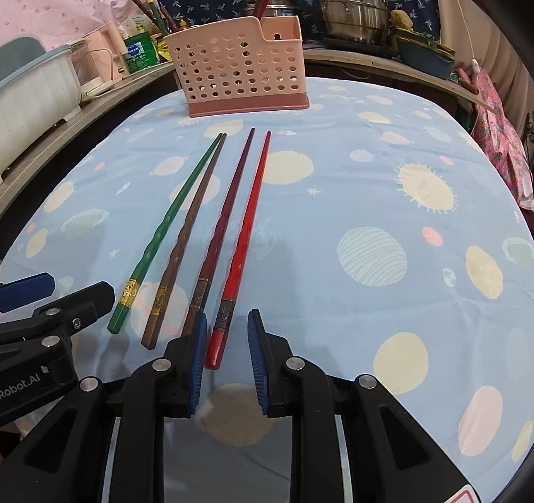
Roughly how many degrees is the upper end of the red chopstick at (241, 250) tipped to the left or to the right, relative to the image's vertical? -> Right by 14 degrees.
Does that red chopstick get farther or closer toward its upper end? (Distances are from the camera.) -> Farther.
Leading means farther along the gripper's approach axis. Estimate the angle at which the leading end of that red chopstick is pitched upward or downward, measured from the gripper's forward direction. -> Up by 43 degrees.
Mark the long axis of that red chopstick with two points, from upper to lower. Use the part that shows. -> (269, 131) and (211, 369)
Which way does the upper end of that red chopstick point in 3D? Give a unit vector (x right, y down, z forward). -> [0.14, -0.80, 0.58]
